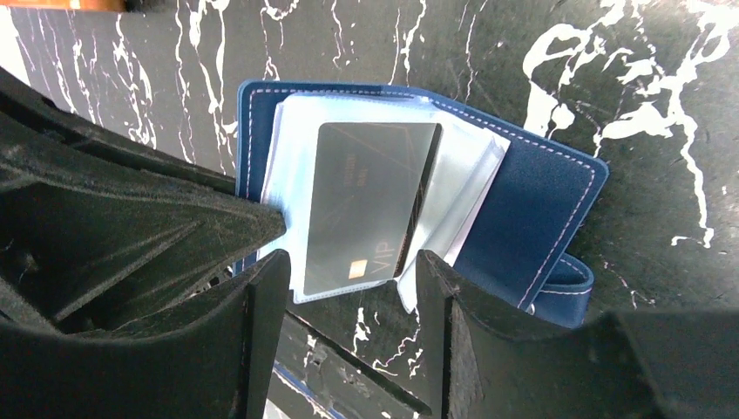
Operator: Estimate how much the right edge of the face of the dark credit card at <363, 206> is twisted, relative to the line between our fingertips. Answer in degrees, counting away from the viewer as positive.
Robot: 27
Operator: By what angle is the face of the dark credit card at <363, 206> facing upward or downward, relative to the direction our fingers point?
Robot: Up by 12 degrees
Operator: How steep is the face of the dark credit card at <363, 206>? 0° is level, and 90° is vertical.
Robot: 64 degrees
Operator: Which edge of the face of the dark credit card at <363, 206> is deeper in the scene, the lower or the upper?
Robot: Lower
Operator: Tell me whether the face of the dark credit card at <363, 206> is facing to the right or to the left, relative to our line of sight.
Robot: Right
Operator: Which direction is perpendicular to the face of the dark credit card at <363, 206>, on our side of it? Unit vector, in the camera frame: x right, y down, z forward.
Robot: x=0.46, y=0.54, z=-0.70
